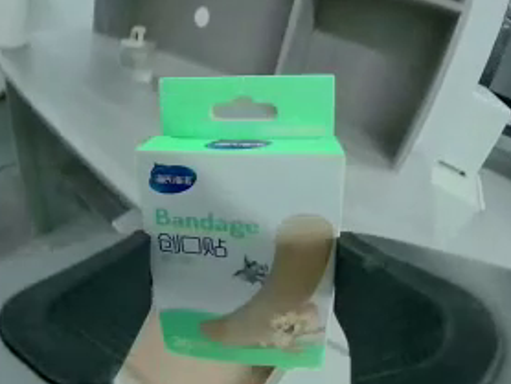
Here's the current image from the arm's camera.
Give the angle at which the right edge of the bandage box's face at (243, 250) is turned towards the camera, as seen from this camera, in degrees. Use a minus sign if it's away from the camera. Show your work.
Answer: Normal (right, down, forward): [-0.04, 0.40, -0.92]
Result: 6
